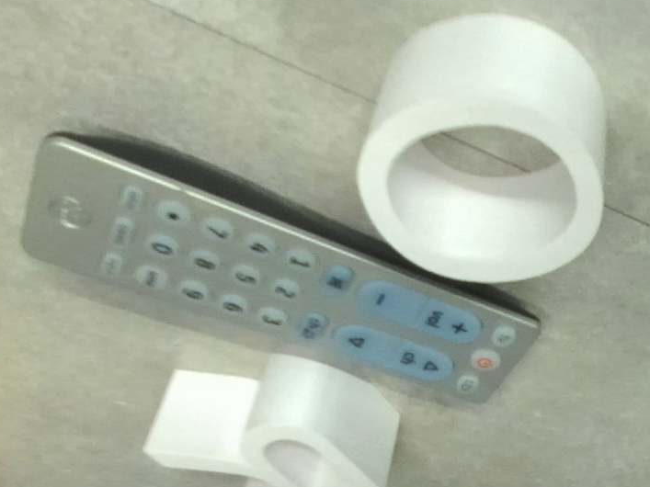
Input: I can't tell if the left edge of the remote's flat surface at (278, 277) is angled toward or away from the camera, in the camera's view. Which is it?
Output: Away from the camera
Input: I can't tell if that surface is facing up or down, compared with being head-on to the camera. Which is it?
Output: Down
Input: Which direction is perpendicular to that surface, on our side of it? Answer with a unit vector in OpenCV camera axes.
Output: (-0.13, 0.64, -0.76)
